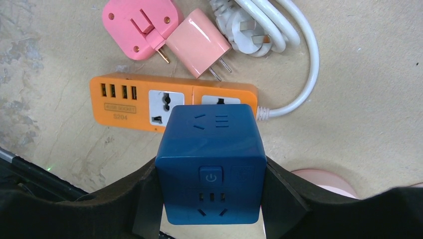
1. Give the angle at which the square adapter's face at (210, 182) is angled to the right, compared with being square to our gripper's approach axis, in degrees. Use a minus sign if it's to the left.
-1
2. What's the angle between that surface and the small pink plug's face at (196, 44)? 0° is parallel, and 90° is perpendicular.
11 degrees.
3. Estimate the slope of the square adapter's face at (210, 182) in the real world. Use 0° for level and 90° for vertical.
12 degrees.
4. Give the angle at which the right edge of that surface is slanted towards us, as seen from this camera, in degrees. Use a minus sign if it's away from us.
3
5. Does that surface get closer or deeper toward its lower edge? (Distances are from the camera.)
Deeper.
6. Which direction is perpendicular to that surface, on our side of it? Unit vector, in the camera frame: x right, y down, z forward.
(-0.03, 0.43, -0.90)
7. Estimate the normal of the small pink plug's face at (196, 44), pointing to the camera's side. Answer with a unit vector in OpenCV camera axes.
(-0.18, 0.30, -0.94)
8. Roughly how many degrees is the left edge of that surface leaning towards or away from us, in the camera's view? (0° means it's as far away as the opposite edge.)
Away from us by 14 degrees.
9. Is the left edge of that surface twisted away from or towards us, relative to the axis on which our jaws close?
Away from us.
